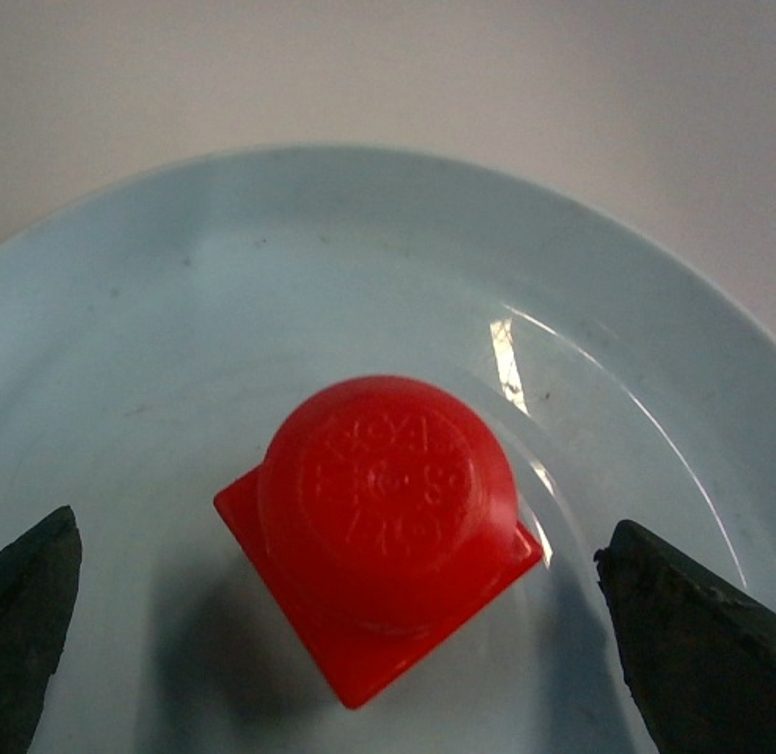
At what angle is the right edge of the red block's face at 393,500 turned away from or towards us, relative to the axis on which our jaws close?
1 degree towards.
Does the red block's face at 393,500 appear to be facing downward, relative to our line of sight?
Nope.
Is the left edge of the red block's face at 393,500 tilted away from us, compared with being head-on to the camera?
Nope.
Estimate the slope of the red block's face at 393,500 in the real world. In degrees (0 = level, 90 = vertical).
6 degrees.
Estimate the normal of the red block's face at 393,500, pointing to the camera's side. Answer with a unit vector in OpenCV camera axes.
(0.13, -0.40, -0.91)
